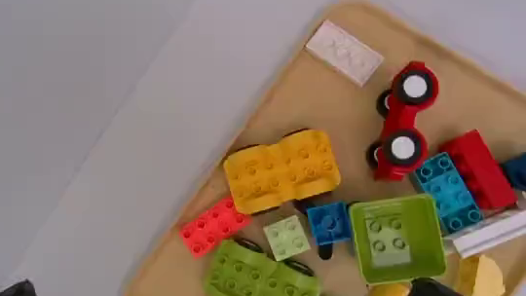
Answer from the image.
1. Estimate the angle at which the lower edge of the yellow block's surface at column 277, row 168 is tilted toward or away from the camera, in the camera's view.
6 degrees toward
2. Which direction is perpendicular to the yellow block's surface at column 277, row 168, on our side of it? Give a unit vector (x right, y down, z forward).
[-0.05, -0.16, -0.99]
